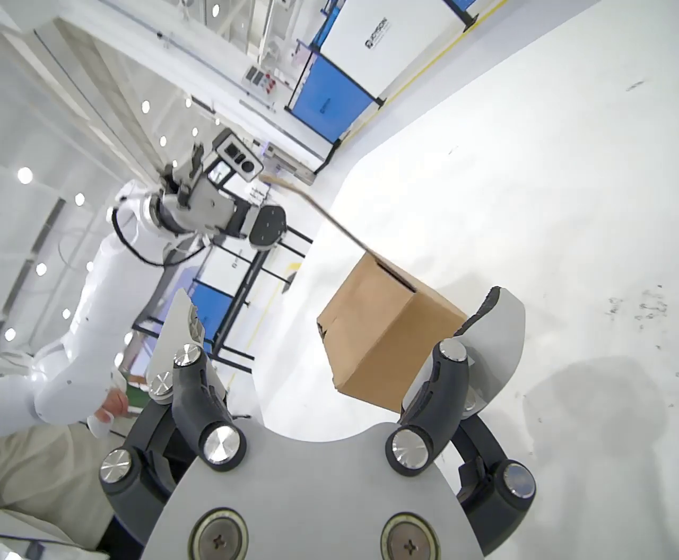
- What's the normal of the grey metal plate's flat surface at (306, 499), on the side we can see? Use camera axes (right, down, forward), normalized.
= (0.07, -0.88, -0.48)
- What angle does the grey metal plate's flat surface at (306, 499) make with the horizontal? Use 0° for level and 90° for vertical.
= 58°
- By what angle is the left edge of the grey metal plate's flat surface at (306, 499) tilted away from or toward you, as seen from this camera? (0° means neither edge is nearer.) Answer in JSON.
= {"direction": "none", "degrees": 0}
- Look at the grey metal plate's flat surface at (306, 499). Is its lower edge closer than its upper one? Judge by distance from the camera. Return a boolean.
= true
